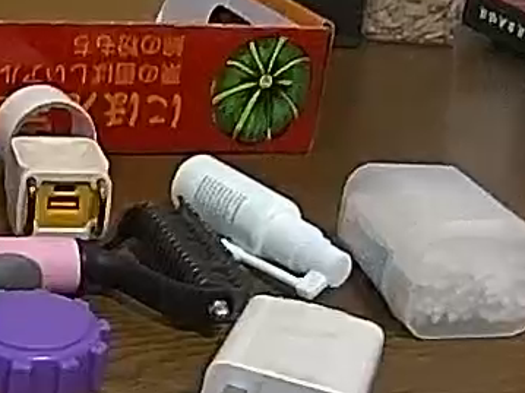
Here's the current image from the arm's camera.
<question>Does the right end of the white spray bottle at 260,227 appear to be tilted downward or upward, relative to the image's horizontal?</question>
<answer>down</answer>
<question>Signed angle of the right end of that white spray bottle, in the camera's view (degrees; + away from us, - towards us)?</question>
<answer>-33</answer>
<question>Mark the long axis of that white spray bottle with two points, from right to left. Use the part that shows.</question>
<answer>339,288 and 179,167</answer>
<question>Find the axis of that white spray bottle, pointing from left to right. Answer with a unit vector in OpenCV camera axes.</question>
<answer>(0.68, 0.48, -0.56)</answer>
